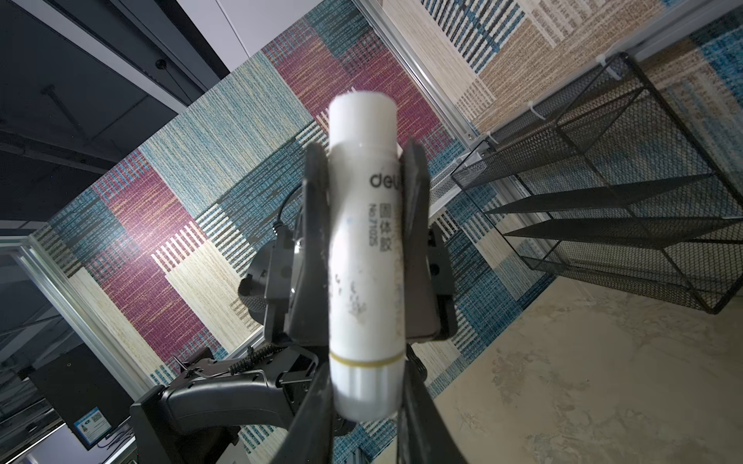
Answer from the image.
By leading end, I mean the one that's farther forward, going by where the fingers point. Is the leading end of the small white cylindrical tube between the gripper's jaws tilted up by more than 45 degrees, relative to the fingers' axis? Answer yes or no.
yes
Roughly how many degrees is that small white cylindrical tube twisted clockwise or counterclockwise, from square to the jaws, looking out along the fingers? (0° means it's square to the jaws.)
0 degrees
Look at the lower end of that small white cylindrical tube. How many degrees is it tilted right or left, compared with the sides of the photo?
0 degrees
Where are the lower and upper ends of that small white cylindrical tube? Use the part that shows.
365,420 and 363,92
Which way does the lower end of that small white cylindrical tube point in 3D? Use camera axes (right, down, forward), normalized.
(0.01, 1.00, -0.02)
